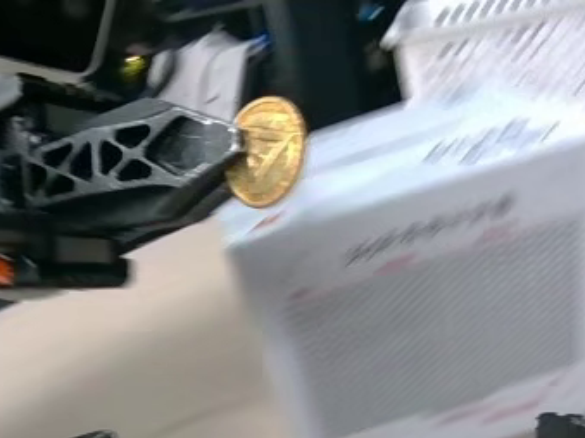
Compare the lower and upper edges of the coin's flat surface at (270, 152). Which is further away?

upper

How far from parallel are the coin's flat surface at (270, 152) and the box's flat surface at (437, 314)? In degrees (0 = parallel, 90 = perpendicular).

35°

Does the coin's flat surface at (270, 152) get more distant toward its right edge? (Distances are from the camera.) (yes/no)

no

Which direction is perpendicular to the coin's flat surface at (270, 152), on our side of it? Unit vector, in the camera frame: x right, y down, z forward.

(-0.32, -0.21, -0.92)

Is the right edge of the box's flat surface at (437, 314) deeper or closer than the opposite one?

deeper

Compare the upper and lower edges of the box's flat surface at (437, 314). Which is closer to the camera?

upper

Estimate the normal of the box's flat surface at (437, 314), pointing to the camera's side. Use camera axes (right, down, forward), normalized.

(0.10, 0.21, -0.97)

